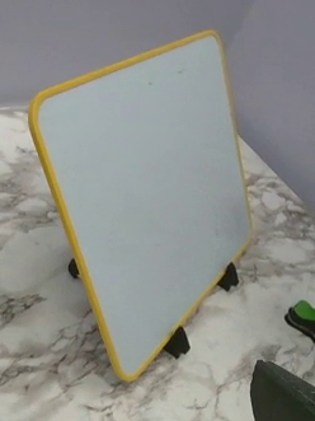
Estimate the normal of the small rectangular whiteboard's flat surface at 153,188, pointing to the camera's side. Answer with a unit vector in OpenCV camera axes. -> [0.84, -0.04, -0.54]
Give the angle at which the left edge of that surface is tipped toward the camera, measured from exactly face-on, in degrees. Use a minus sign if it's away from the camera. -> 57
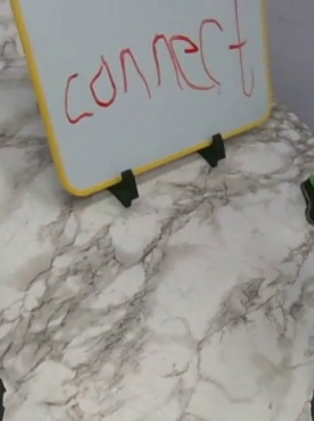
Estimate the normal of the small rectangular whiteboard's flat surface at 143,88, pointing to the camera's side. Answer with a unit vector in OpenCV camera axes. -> [0.68, 0.08, -0.73]
